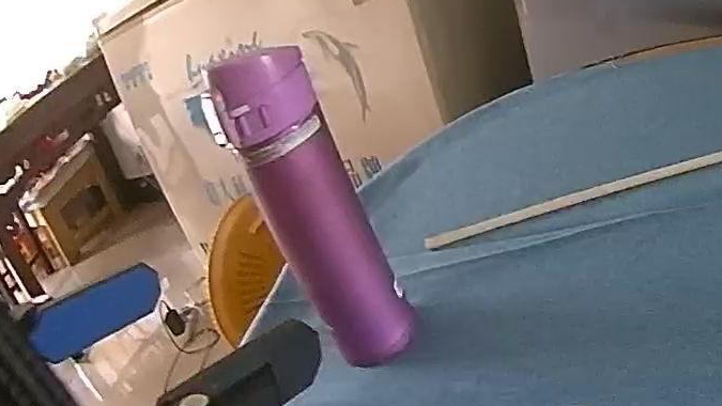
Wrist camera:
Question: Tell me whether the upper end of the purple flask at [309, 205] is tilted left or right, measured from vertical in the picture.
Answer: Left.

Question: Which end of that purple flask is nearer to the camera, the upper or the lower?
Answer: Upper.

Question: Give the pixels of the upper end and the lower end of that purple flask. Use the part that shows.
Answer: [248, 43] and [388, 361]

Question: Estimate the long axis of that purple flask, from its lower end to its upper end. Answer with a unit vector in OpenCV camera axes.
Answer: x=-0.38, y=-0.84, z=-0.37

